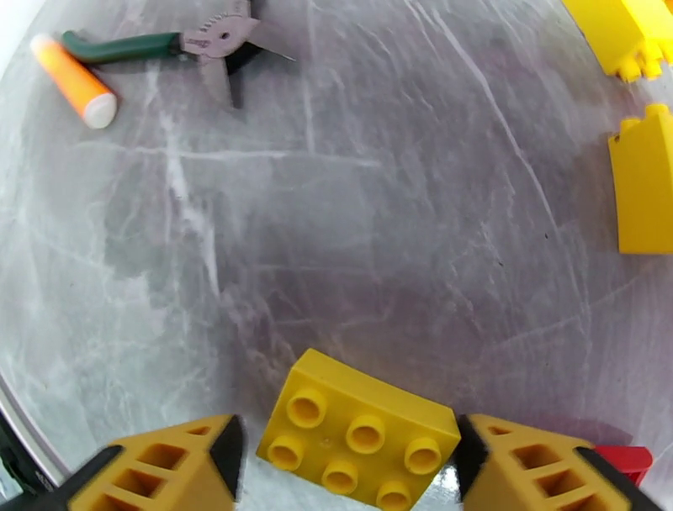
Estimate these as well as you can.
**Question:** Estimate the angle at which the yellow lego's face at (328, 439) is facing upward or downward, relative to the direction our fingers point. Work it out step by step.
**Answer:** Normal (right, down, forward): (-0.14, -0.06, -0.99)
Fingers: (0.02, -0.45, 0.89)
Result: 30° up.

